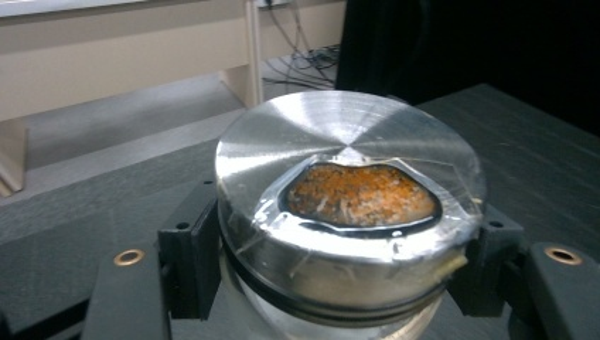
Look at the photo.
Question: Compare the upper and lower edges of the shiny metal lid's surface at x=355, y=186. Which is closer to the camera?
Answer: The lower edge.

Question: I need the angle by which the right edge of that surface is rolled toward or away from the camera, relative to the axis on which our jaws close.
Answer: 2° away from the camera.

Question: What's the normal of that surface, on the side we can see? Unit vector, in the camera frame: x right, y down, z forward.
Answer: (0.04, -0.73, -0.69)

